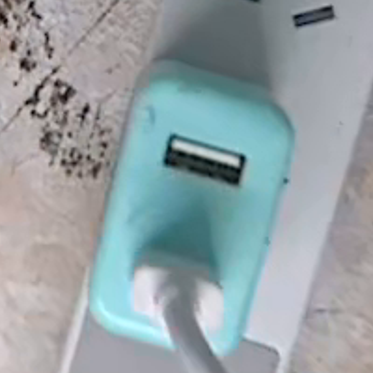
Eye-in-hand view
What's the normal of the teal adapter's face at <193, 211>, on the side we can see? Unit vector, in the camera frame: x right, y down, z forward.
(0.11, 0.17, -0.98)
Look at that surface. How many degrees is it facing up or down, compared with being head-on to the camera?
11 degrees down
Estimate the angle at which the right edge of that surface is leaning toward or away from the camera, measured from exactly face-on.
6 degrees away
